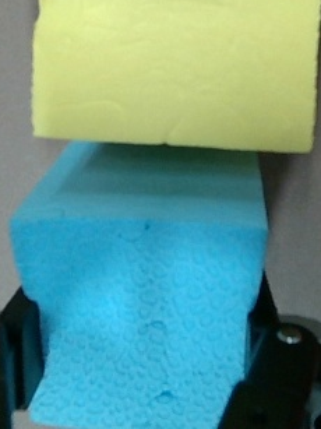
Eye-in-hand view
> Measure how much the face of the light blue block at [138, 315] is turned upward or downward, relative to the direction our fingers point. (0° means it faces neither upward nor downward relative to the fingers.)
Down by 7 degrees
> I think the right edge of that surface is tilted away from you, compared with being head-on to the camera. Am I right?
No
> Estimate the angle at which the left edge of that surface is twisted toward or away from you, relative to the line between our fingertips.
Away by 4 degrees
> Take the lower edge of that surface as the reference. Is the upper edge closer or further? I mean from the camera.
Closer
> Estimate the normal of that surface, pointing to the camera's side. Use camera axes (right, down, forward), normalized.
(-0.10, 0.41, -0.90)
